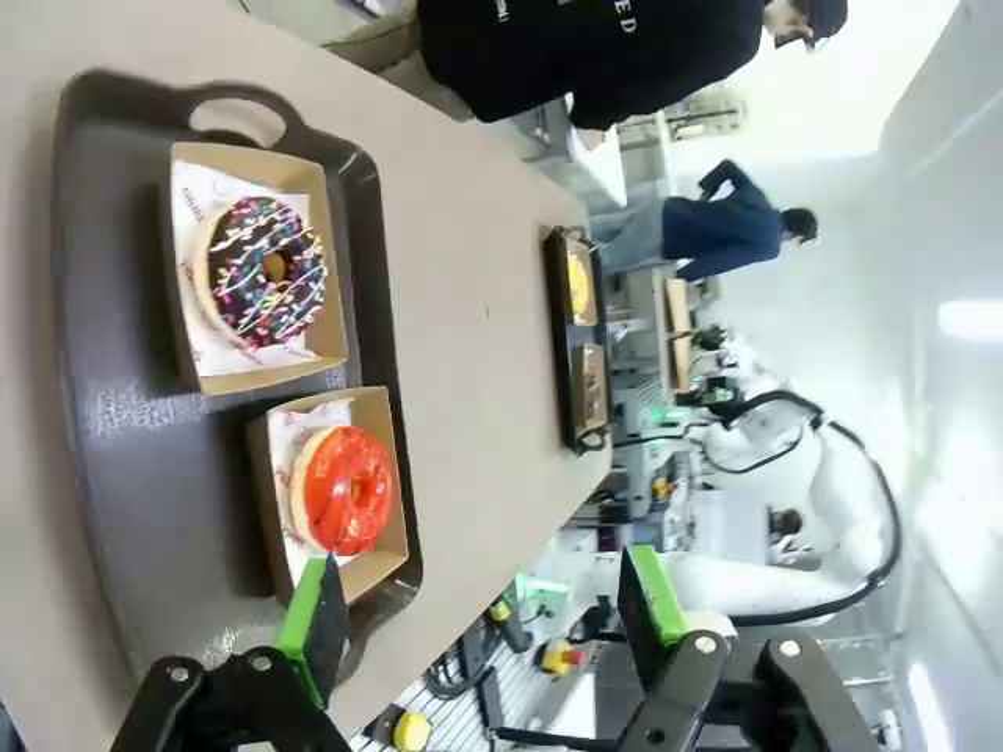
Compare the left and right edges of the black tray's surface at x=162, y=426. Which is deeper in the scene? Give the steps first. Normal (right, down, forward): x=0.90, y=-0.08, z=-0.44
Result: the right edge
